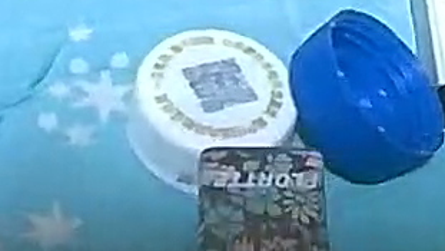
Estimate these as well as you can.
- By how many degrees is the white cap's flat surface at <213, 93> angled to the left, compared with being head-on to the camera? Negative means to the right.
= -8
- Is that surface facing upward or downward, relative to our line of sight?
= up
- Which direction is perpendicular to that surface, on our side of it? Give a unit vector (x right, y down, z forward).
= [0.12, -0.60, -0.79]
